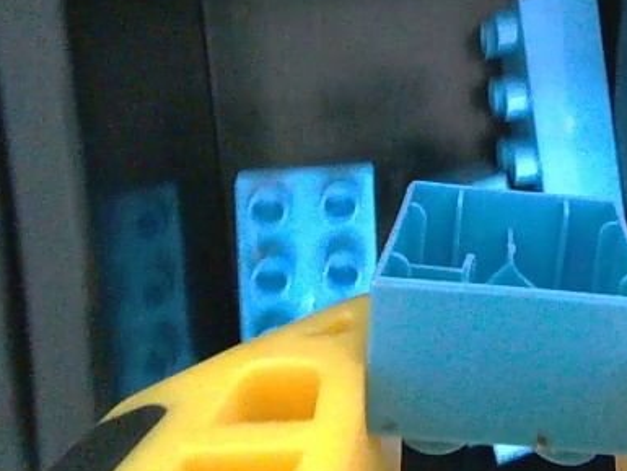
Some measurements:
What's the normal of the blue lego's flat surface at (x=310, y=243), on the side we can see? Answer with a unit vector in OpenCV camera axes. (-0.12, 0.16, -0.98)
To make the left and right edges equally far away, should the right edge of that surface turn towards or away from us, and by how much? Turn it 7° away from us
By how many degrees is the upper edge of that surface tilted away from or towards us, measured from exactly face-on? 10° towards us
